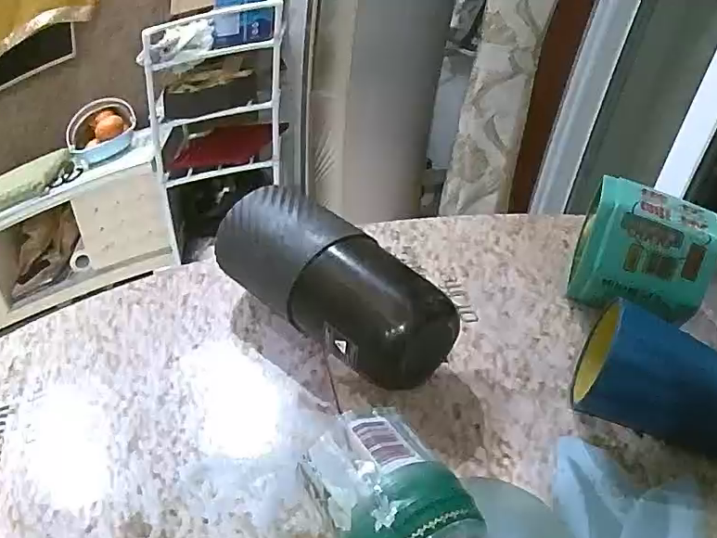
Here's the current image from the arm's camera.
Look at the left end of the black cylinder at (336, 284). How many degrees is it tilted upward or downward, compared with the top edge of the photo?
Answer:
34 degrees upward
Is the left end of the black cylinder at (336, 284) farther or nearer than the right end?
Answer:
farther
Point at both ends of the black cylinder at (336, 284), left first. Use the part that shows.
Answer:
(227, 213) and (443, 361)
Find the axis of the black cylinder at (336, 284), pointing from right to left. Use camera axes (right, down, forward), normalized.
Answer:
x=-0.69, y=-0.50, z=0.53
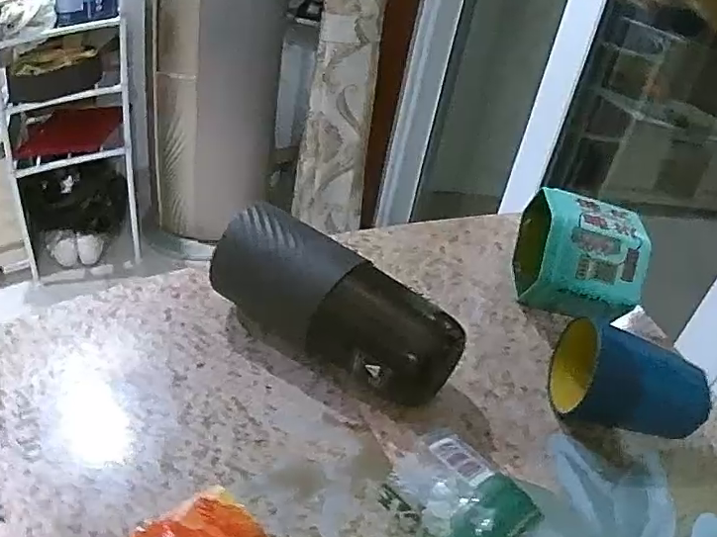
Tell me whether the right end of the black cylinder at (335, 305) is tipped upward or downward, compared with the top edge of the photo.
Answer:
downward
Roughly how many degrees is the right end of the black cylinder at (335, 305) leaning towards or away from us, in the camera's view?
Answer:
19 degrees towards us
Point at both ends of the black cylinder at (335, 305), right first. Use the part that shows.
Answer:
(447, 378) and (221, 236)
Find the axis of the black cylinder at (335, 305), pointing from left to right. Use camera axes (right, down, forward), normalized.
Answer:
x=0.80, y=0.50, z=-0.32
